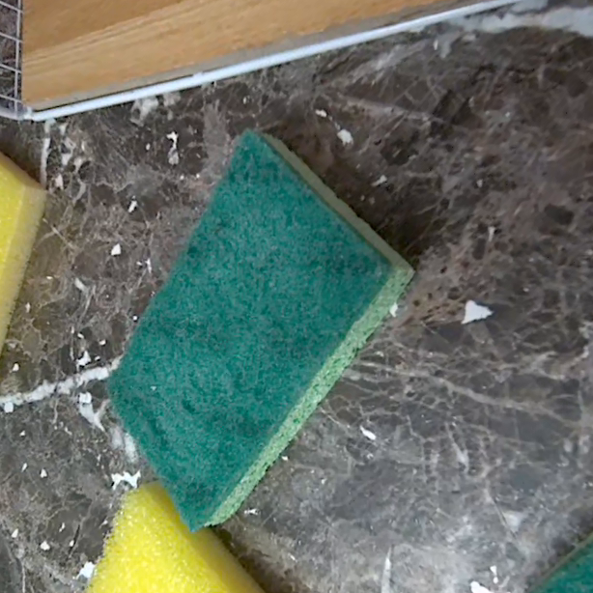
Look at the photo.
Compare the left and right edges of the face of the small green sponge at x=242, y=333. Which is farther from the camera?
left
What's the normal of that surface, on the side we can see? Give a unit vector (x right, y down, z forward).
x=-0.55, y=-0.03, z=-0.83
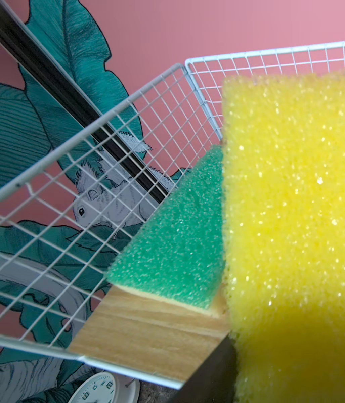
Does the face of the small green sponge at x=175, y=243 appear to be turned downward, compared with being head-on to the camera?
no
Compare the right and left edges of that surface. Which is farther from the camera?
left
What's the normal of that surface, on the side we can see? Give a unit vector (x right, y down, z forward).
x=-0.52, y=-0.65, z=-0.56
